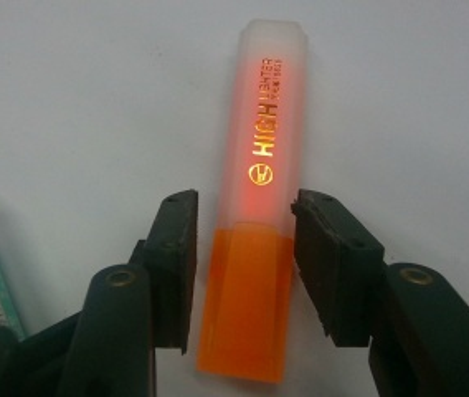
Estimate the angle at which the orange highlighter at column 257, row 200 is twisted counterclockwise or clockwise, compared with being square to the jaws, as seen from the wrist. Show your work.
Ends: upper column 272, row 21; lower column 242, row 377
Axis, lower to upper (right, down, forward): [0.10, -0.94, 0.31]
Fingers: [-0.05, -0.31, 0.95]
Result: Clockwise by 8°
